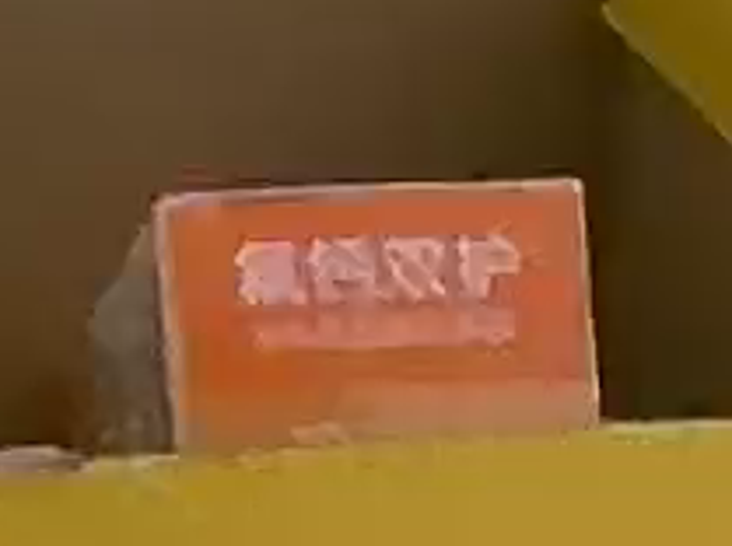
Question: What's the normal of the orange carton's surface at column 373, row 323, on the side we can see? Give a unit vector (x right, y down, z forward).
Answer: (0.20, -0.19, -0.96)

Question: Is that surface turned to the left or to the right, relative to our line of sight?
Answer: Right

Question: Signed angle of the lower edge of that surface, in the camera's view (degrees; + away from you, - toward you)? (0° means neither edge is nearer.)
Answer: -10

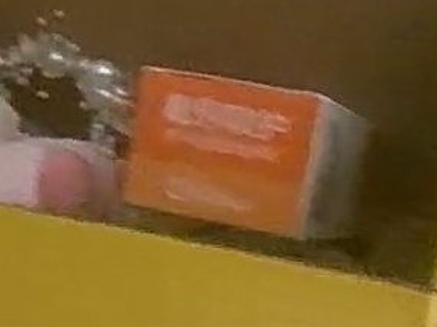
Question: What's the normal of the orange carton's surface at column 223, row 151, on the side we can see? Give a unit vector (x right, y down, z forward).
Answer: (-0.28, -0.05, -0.96)

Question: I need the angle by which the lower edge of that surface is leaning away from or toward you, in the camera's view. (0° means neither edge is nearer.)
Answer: 3° toward

